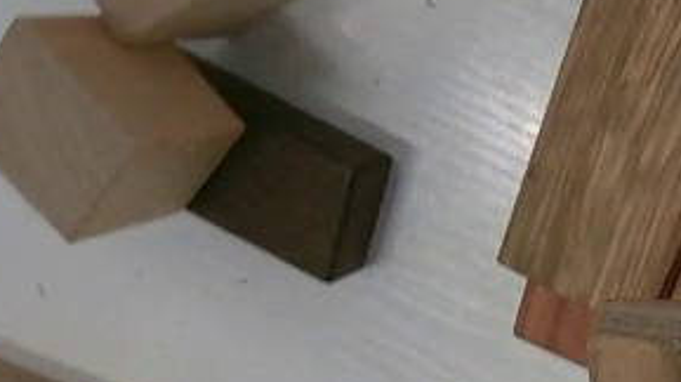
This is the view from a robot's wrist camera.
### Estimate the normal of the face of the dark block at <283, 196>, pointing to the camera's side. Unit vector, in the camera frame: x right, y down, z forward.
[-0.53, 0.21, -0.82]

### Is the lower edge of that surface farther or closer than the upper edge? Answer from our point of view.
farther

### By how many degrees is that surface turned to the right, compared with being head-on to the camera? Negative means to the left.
-36

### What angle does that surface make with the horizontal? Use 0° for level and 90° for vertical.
2 degrees

